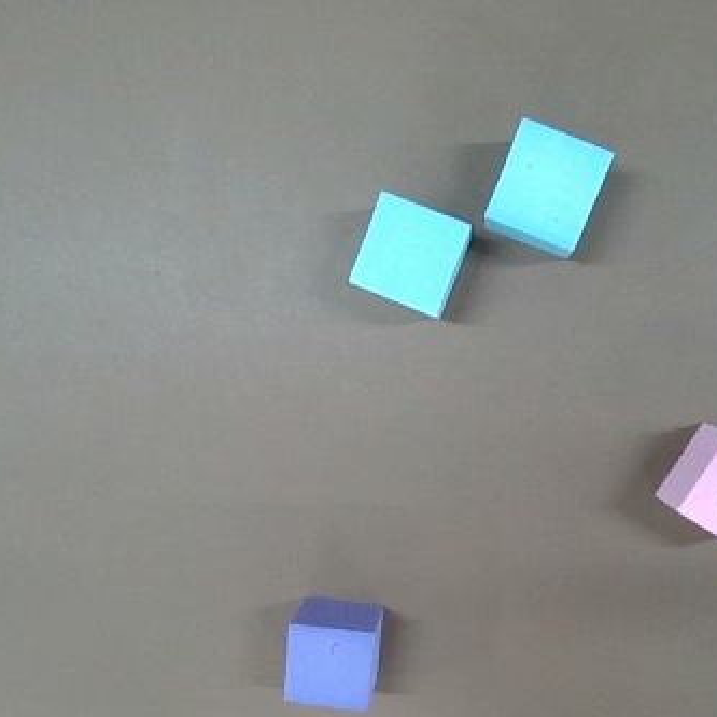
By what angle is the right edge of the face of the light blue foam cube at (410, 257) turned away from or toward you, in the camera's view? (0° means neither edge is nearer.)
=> 4 degrees toward me
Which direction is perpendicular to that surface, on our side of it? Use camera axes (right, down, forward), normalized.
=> (-0.13, 0.00, -0.99)
